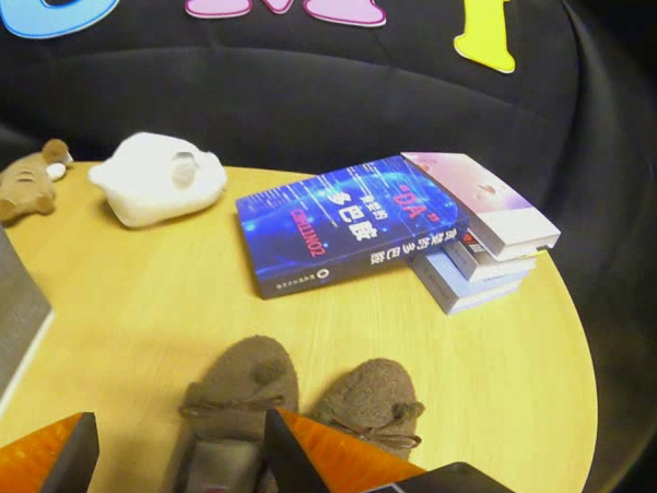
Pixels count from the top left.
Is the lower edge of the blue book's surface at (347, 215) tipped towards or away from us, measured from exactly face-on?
towards
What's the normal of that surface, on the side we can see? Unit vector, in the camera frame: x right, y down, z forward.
x=-0.08, y=-0.71, z=-0.69
